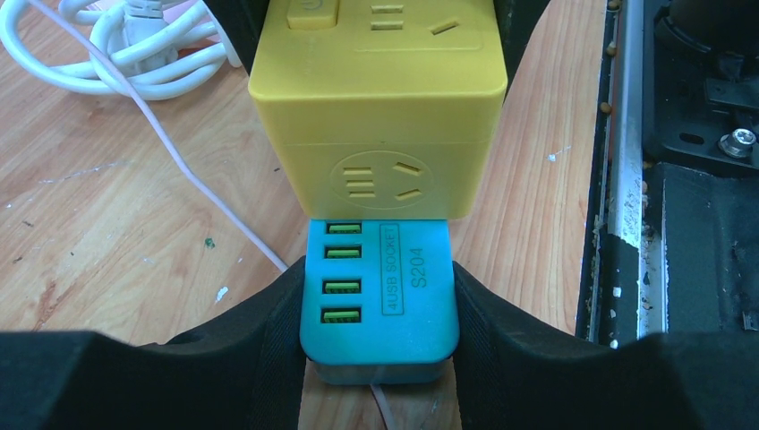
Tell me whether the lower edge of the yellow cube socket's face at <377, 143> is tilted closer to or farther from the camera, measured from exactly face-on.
Farther
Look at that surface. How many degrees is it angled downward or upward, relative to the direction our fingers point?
10 degrees down
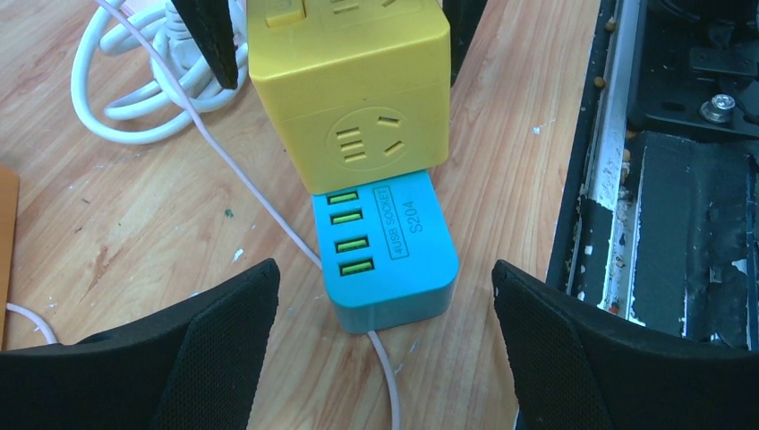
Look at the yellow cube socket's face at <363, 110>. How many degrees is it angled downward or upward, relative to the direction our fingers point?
7 degrees down
